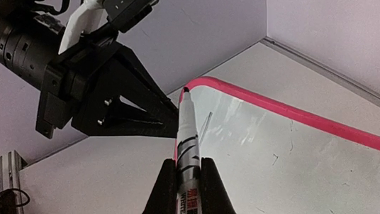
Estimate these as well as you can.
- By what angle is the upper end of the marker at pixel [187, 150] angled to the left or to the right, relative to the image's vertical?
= to the left by 1 degree
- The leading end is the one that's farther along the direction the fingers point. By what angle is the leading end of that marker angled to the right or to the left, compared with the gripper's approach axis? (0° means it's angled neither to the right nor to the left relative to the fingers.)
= to the left by 1 degree
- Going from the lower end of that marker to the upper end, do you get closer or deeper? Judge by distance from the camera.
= deeper
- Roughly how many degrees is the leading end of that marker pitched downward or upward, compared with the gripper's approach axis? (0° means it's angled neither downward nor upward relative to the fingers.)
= downward by 6 degrees
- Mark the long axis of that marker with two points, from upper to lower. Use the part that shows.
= [186, 87] and [189, 213]
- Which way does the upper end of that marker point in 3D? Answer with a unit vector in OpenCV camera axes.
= [-0.02, -0.57, 0.82]
